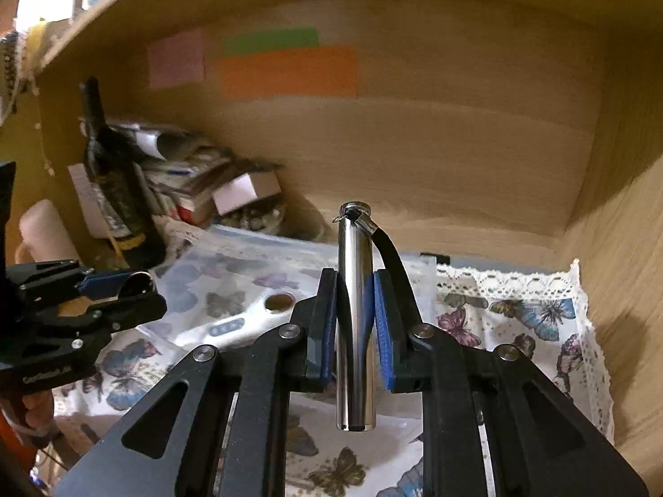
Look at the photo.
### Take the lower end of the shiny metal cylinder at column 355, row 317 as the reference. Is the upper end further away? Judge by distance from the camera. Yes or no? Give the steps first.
Ends: upper column 354, row 201; lower column 356, row 431
Axis, lower to upper (right, down, forward): x=0.03, y=-0.91, z=0.41
Result: yes

